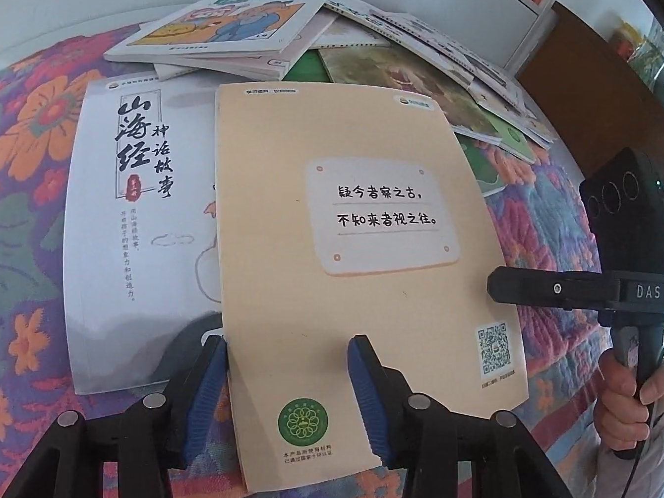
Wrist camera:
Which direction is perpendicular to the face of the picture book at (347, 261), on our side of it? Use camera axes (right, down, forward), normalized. [0.25, -0.34, -0.90]
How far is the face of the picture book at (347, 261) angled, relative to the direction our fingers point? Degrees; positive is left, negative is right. -7
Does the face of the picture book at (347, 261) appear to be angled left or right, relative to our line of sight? right
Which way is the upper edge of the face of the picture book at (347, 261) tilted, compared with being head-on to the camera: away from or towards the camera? away
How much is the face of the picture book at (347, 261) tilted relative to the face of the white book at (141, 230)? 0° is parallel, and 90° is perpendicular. 7°
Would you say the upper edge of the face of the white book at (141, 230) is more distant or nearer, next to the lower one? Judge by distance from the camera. more distant
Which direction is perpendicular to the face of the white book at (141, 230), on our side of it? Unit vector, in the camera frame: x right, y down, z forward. [0.31, -0.44, -0.84]
